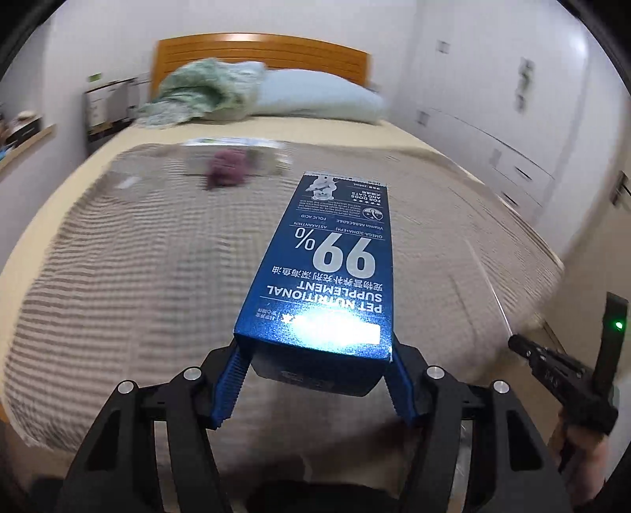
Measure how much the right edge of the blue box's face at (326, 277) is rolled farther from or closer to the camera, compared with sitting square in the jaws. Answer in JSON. {"direction": "farther", "degrees": 1}
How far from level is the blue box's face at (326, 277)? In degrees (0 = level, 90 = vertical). 11°.
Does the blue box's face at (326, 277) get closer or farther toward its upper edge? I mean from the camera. Farther.
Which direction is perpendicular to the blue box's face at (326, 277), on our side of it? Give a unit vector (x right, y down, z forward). (0.03, -0.66, -0.75)
